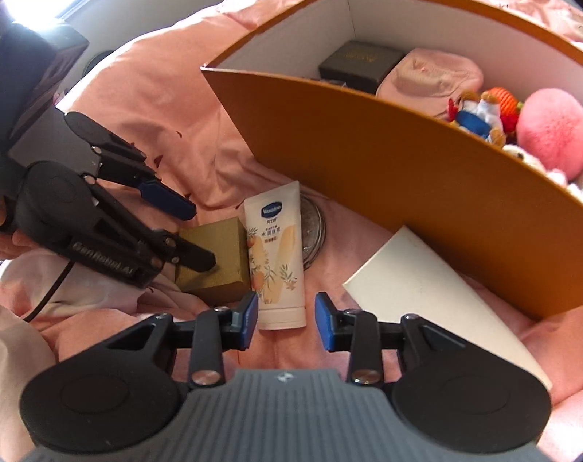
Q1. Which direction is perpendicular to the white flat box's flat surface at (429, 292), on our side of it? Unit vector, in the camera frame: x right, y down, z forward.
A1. [-0.41, -0.42, -0.81]

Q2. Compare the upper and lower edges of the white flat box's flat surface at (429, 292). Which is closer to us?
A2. Lower

